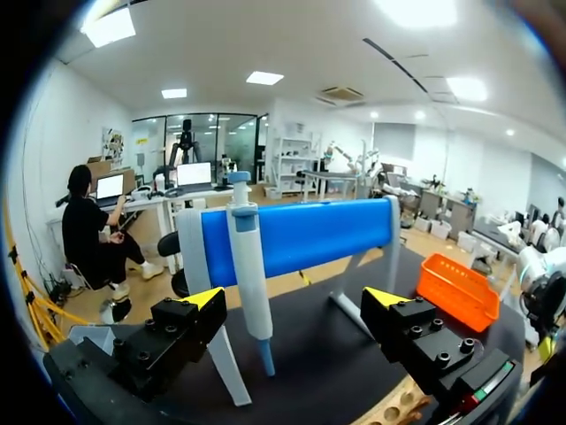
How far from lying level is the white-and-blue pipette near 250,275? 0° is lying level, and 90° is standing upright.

76°

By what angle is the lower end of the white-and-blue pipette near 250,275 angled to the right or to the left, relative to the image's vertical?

To the right by 9°

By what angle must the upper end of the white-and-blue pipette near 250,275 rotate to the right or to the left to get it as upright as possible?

Turn it to the right by 6°

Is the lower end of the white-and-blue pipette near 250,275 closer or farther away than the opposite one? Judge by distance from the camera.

Farther away

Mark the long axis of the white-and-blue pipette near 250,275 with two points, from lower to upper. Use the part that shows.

272,375 and 238,172

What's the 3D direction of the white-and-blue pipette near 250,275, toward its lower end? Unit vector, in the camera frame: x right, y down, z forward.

[0.08, 0.99, 0.11]

